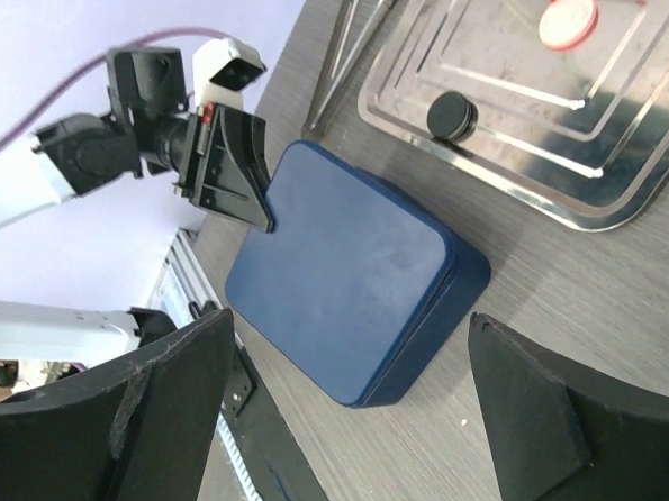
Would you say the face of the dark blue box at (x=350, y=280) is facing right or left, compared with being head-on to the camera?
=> Left
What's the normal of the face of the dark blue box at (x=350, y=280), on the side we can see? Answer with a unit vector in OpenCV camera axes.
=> (-0.55, 0.01, -0.84)
